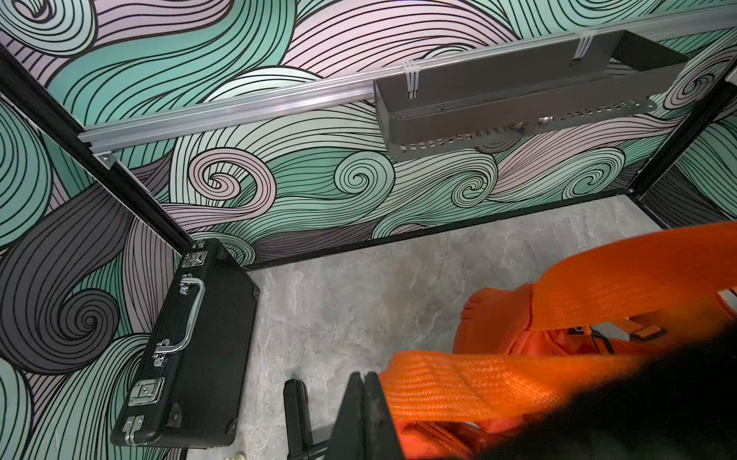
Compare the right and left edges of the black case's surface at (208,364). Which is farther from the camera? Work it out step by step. Normal (right, down, forward): [0.99, -0.10, 0.02]
Result: Right
